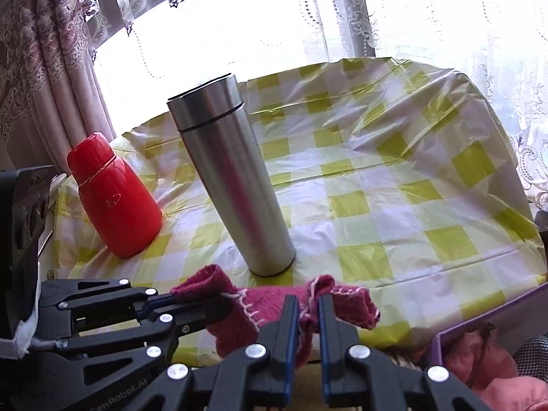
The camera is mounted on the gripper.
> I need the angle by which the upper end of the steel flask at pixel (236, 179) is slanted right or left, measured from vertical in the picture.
22 degrees left
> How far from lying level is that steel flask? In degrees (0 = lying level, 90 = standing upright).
89 degrees
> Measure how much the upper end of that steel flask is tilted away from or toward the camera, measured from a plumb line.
0 degrees
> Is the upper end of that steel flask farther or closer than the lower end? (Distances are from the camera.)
Closer
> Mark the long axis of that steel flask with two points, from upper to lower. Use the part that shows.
(200, 84) and (277, 274)
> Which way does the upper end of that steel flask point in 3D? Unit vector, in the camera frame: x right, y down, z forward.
(-0.27, -0.78, -0.56)
